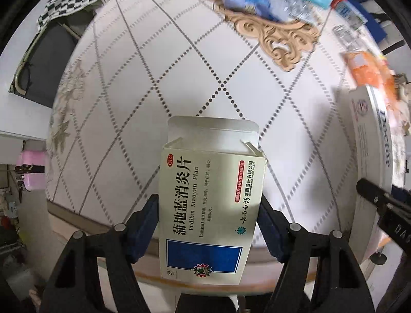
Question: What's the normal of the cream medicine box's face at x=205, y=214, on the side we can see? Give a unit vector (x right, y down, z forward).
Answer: [-0.06, 0.00, -1.00]

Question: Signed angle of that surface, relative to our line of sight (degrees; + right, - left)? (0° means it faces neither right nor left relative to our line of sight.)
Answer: -4

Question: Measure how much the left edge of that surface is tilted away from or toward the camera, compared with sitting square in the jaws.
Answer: Away by 4 degrees.

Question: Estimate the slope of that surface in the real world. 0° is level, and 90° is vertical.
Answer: 3 degrees.

